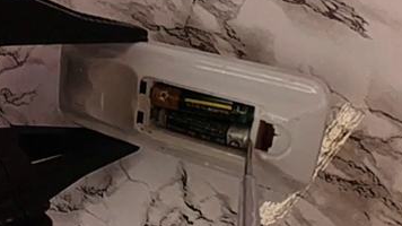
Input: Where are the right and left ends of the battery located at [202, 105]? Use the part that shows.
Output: [253, 117] and [151, 93]
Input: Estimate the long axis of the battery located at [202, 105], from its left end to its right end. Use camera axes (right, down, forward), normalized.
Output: x=0.91, y=0.22, z=-0.35
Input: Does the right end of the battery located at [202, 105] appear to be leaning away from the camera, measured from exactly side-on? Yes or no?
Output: no
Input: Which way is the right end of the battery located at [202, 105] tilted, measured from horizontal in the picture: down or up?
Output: down
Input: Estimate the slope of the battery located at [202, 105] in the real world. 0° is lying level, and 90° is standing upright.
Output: 10 deg
